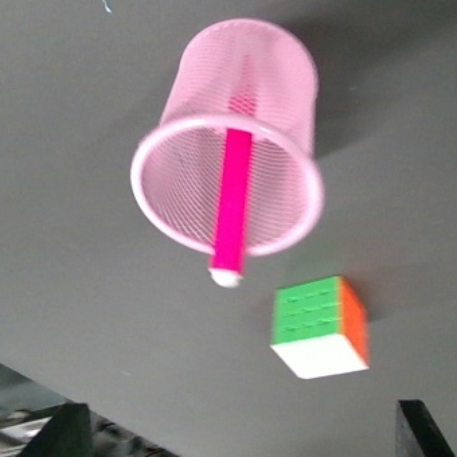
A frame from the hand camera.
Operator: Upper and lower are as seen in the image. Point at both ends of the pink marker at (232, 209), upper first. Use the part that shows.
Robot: (239, 130) and (224, 287)
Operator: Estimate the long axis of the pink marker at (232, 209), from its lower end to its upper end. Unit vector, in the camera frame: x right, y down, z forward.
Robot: [0.09, -0.99, 0.05]
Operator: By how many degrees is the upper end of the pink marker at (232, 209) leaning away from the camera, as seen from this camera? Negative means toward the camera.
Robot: 5
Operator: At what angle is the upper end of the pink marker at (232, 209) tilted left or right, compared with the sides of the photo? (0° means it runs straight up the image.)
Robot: right by 5 degrees
